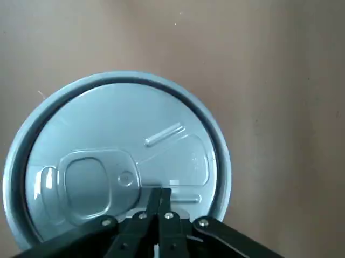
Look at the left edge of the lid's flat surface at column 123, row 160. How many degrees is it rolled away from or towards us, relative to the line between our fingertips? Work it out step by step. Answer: Normal (right, down, forward): x=0.17, y=-0.11, z=-0.98
Line between the fingertips: x=1.00, y=0.00, z=-0.02
Result: Towards us by 11 degrees.
